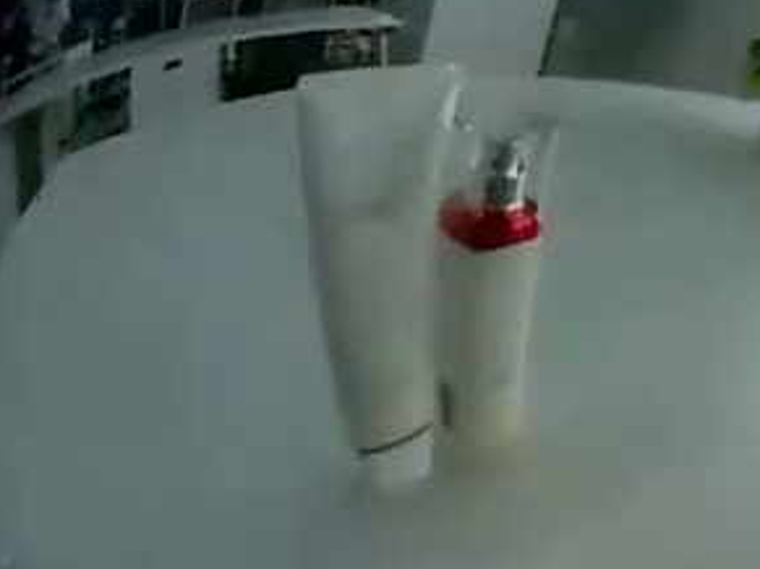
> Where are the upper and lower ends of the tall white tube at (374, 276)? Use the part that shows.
(381, 67) and (404, 483)
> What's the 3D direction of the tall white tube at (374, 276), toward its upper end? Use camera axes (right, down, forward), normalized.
[-0.08, -0.87, -0.48]
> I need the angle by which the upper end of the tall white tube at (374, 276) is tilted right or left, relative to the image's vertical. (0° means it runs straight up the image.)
3° left.
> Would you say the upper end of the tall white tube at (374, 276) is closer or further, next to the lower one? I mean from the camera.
Closer.
